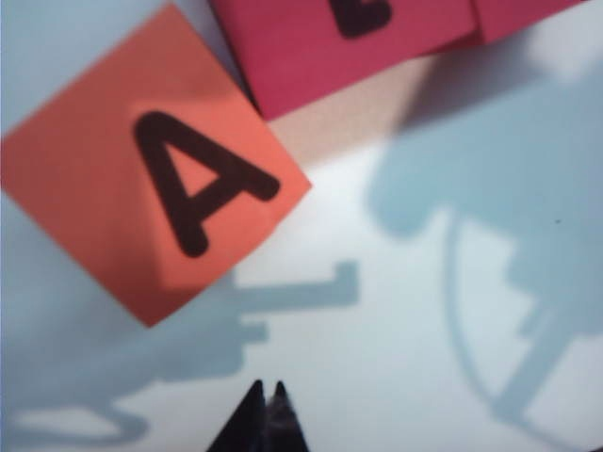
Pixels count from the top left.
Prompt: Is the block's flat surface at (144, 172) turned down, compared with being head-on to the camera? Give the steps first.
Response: Normal (right, down, forward): (0.11, 0.28, -0.95)
Result: yes

